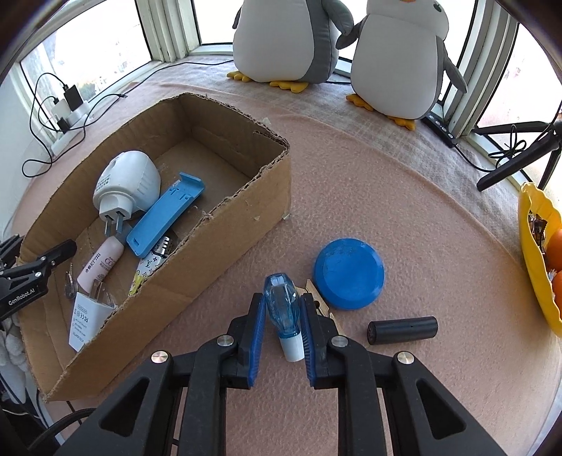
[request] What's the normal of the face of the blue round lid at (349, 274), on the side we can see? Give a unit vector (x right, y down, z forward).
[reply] [-0.02, -0.47, -0.88]
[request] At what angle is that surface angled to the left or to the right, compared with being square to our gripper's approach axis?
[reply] To the left by 2°.
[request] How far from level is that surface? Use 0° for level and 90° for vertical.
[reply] 0°.
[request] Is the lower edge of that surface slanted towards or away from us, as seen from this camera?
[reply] Towards us.
